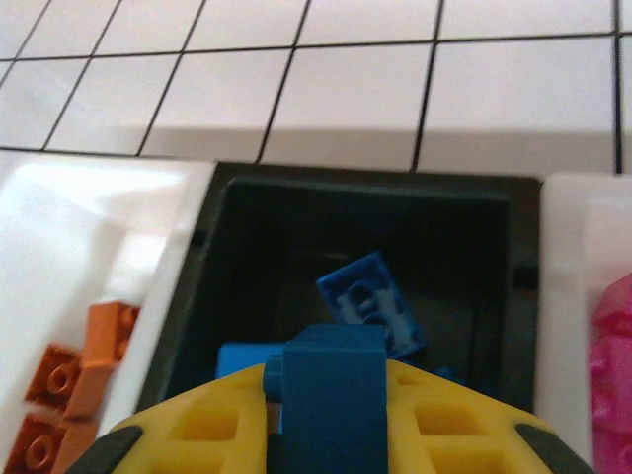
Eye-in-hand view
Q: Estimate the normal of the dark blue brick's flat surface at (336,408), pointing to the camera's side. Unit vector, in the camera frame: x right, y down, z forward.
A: [-0.06, 0.03, -1.00]
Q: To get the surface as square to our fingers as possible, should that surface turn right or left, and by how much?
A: Turn it right by 3°.
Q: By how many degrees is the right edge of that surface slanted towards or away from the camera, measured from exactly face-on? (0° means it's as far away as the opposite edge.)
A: Towards the camera by 1°.
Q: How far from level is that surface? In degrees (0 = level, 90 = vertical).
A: 27°.
